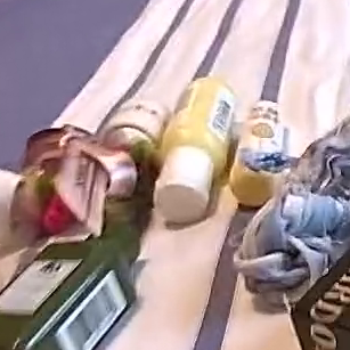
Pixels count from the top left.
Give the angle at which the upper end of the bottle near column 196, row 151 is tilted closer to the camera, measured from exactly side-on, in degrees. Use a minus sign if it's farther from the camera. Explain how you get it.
Ends: upper column 217, row 77; lower column 177, row 226
Axis, lower to upper (right, down, forward): x=0.20, y=-0.72, z=0.66
Result: -44

